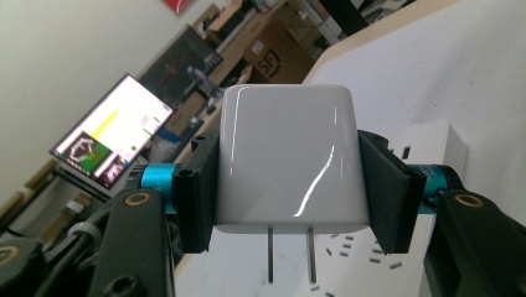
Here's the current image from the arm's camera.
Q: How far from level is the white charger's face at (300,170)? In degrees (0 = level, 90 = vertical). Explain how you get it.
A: Normal (right, down, forward): x=0.02, y=-0.34, z=-0.94
Up: x=-0.71, y=-0.62, z=-0.35
Result: 58°
